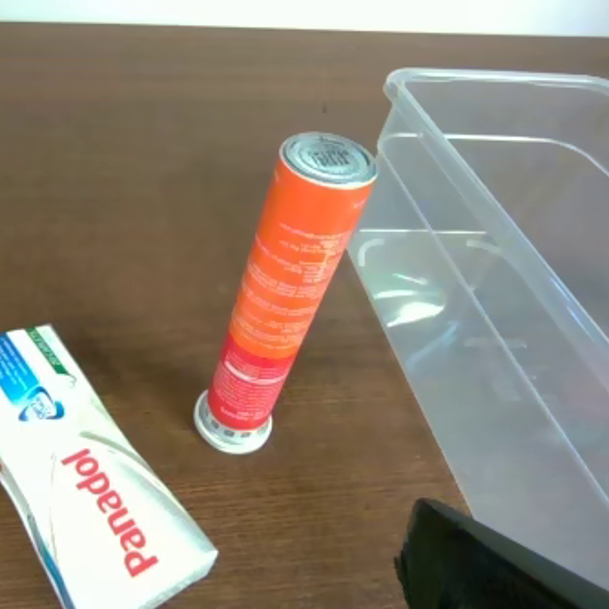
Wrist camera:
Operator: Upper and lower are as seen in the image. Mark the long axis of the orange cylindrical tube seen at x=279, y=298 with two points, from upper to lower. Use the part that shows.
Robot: x=340, y=137 and x=220, y=449
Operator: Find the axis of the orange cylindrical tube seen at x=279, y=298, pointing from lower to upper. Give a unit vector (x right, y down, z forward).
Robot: [0.28, -0.68, -0.68]
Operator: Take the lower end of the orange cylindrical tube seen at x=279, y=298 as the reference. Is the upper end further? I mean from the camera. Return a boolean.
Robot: False
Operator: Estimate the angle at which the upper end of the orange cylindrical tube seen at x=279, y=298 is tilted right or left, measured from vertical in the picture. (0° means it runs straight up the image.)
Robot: 21° right.
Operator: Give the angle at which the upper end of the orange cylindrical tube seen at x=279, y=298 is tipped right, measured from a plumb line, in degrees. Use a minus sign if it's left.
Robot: 0
